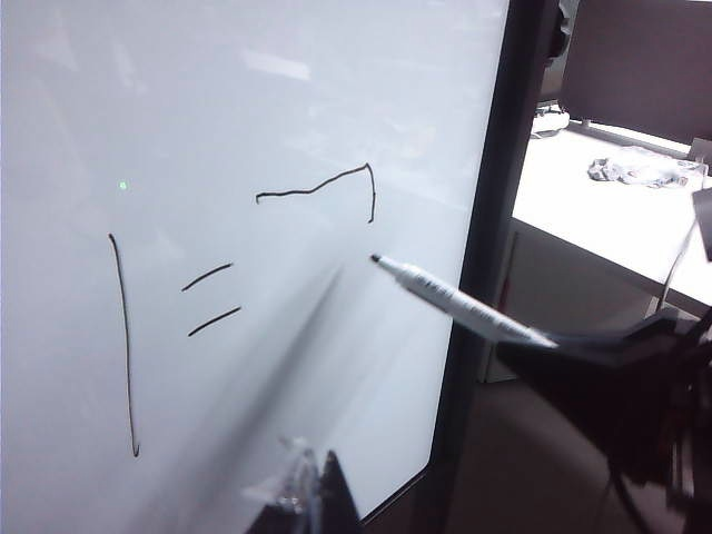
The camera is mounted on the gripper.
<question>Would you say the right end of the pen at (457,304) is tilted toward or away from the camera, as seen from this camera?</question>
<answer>Toward.</answer>
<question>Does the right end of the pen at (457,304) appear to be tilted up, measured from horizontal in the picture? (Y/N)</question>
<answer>N</answer>
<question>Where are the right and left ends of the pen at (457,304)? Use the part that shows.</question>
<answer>(550,356) and (371,256)</answer>
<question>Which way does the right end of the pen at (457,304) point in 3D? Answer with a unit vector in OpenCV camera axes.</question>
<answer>(0.79, 0.45, -0.42)</answer>
